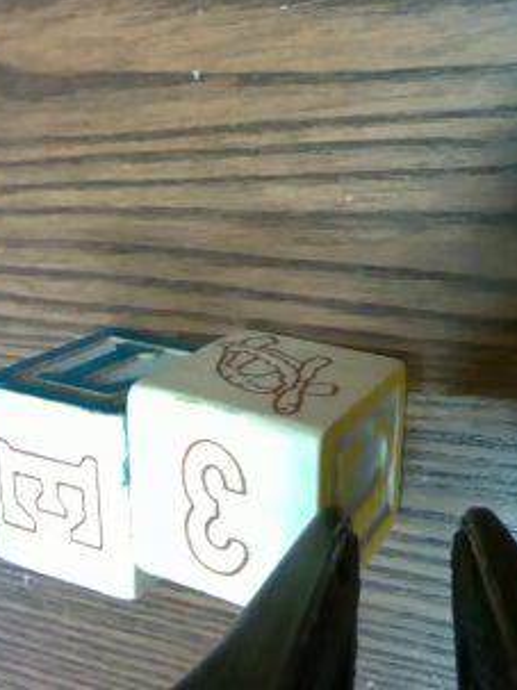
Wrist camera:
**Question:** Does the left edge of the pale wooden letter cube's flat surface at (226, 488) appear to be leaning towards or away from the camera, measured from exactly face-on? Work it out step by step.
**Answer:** Normal (right, down, forward): [-0.53, 0.28, -0.80]
Result: away from the camera

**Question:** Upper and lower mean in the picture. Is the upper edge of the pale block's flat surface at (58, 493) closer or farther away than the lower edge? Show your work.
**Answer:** Normal (right, down, forward): [-0.52, 0.29, -0.81]
Result: closer

